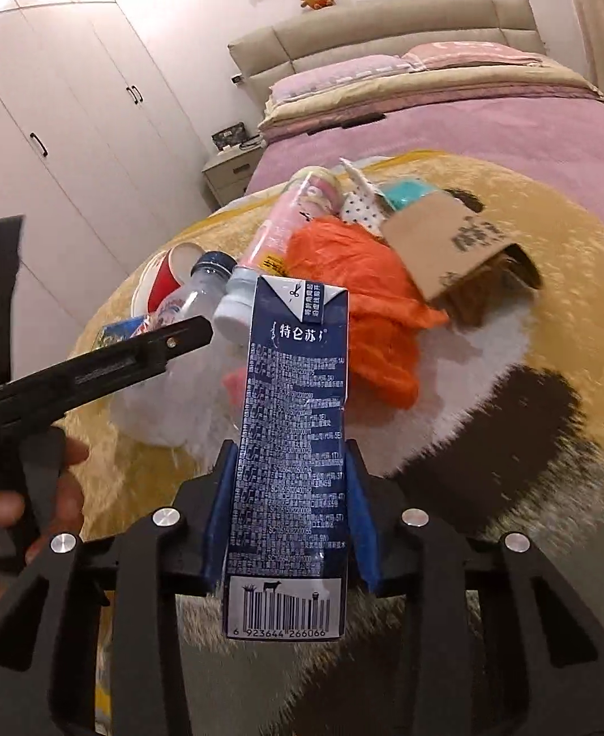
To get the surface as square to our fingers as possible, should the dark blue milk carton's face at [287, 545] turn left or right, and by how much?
Turn it left by 4°.
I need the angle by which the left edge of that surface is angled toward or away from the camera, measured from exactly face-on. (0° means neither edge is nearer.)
Toward by 2°.
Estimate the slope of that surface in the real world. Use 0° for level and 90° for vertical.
28°.
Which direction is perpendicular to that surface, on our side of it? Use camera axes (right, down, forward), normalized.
[0.08, -0.47, -0.88]
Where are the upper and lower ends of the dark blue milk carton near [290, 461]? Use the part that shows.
[299, 277] and [281, 642]
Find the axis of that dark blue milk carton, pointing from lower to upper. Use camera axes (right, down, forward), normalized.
[0.04, -0.91, 0.42]
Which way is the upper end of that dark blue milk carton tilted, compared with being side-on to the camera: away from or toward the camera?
Away.
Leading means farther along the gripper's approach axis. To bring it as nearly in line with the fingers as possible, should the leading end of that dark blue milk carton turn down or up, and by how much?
Turn it down by 51°.
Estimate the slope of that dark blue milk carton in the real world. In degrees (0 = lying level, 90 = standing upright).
10°.
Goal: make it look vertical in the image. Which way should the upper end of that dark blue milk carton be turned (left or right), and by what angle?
Turn it left by 3°.
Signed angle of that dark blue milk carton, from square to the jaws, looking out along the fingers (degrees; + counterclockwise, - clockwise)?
-3
